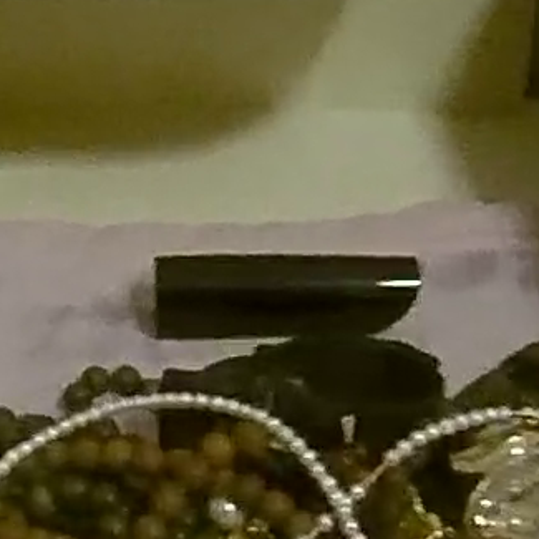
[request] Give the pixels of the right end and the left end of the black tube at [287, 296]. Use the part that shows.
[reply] [422, 294] and [151, 299]
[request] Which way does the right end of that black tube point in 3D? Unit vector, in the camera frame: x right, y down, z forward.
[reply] [1.00, -0.03, 0.05]
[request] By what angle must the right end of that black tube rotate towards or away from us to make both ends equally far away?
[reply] turn it 4 degrees towards us
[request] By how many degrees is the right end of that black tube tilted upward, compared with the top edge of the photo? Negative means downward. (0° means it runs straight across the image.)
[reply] 1
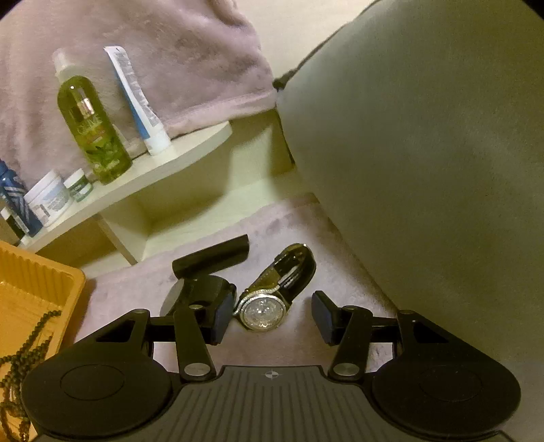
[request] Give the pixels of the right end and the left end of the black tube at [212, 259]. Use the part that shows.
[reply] [251, 244] and [173, 273]
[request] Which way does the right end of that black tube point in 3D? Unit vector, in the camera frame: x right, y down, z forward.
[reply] [0.94, -0.35, -0.04]
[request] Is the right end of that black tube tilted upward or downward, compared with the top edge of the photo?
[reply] upward
